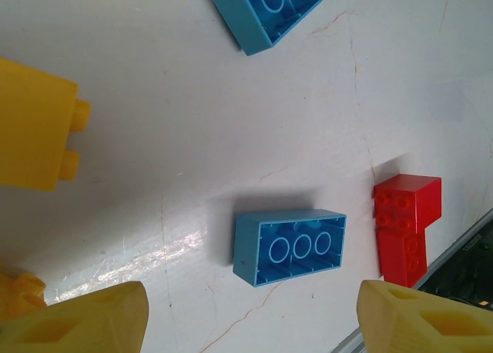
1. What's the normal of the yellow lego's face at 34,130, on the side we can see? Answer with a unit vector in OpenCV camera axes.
[0.58, 0.11, -0.81]
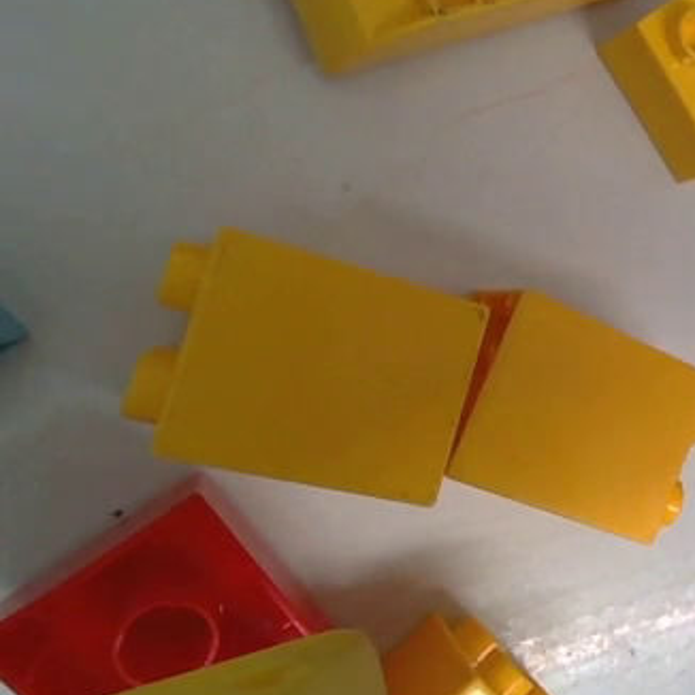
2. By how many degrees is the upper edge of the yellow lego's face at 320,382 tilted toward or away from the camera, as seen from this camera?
toward by 5°
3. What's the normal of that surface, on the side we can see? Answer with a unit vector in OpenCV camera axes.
[0.11, 0.06, -0.99]
